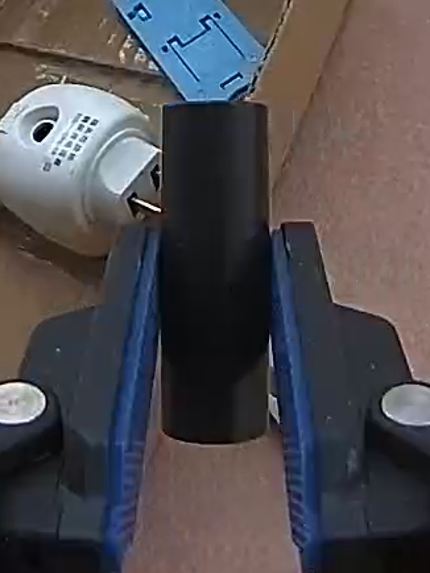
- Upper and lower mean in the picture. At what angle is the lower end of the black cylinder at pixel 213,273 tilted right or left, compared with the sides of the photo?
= Right by 1 degree.
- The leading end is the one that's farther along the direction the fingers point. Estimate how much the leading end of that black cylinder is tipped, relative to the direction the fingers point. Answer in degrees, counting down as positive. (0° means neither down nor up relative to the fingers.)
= -67
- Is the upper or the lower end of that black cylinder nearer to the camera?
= The upper end.
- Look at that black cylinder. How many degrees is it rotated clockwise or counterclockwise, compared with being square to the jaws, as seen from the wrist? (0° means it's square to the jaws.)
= Counterclockwise by 1 degree.
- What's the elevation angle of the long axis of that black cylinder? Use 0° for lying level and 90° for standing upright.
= 30 degrees.
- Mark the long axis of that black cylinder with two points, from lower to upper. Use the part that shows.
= 217,444 and 210,100
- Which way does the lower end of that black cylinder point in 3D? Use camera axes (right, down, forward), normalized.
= x=0.02, y=0.99, z=0.16
